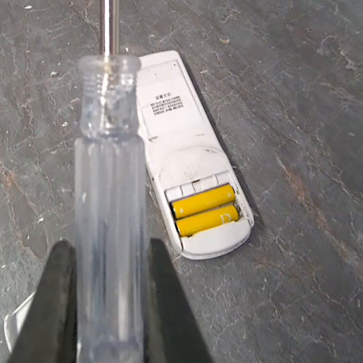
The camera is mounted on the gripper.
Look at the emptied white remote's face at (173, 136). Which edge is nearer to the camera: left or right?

Left

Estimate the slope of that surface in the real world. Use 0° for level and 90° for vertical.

2 degrees

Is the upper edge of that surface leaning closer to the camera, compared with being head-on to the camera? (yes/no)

No

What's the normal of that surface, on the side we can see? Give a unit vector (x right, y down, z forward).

[0.15, -0.29, -0.94]

